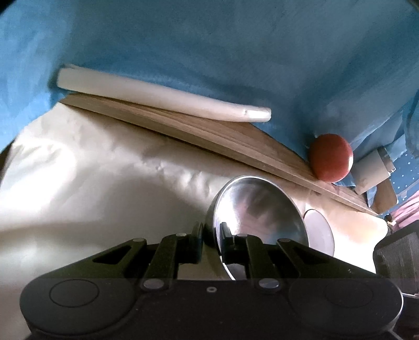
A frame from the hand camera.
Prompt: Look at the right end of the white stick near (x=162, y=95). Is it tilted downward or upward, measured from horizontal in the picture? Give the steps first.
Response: Ends: right (x=267, y=126); left (x=57, y=80)
Result: downward

